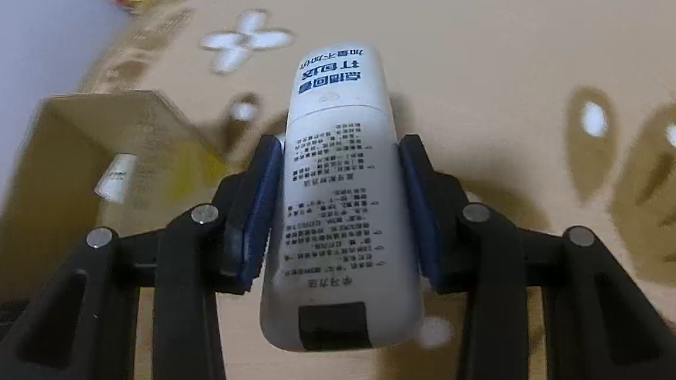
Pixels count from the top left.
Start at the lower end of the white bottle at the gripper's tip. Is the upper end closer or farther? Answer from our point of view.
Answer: Farther
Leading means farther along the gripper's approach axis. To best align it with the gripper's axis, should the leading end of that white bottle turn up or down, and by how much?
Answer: Turn it down by 24°
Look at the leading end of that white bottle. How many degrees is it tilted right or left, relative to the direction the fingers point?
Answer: 0°
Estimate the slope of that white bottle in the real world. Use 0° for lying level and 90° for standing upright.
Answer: 7°
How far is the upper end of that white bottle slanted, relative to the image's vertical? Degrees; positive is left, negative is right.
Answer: 0
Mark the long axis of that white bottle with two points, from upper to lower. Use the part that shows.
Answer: <341, 43> and <343, 351>
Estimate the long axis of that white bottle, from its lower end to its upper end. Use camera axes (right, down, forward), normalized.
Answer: [0.00, -0.87, 0.49]
